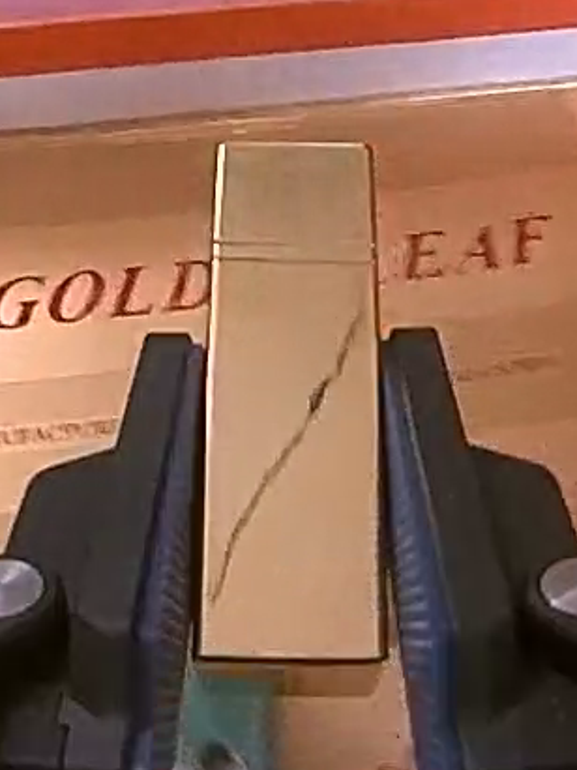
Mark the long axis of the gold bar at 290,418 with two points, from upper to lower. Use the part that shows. 288,141 and 293,693
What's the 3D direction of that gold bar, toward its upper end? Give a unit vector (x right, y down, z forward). [-0.01, -0.89, 0.46]
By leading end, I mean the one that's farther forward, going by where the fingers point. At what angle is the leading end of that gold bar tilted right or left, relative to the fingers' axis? 0 degrees
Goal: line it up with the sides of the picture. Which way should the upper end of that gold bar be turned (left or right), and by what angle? turn it right by 1 degree
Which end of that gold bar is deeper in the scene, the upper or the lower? upper
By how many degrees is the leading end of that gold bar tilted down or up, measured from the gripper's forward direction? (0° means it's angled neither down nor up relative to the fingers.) up by 32 degrees
